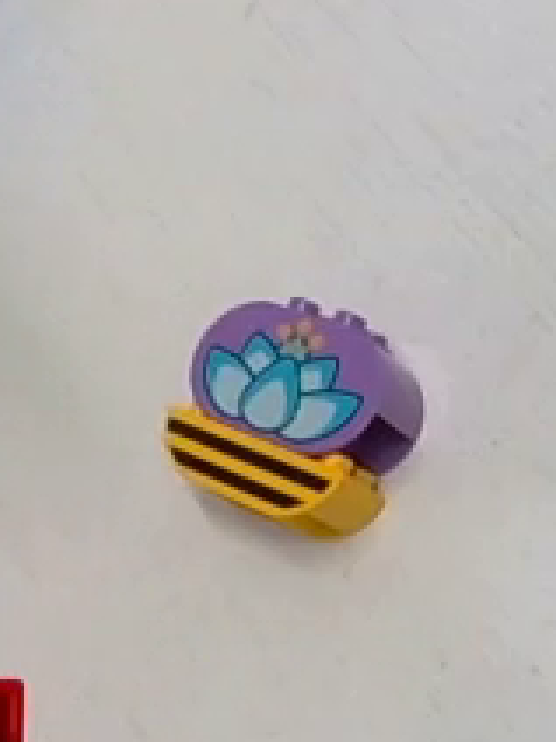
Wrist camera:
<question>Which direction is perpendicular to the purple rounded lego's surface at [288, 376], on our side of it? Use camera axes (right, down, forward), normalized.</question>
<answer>x=-0.43, y=-0.34, z=-0.84</answer>
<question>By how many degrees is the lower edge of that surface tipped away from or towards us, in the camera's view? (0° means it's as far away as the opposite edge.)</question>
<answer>22° towards</answer>
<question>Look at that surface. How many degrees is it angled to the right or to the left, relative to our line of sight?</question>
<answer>27° left</answer>
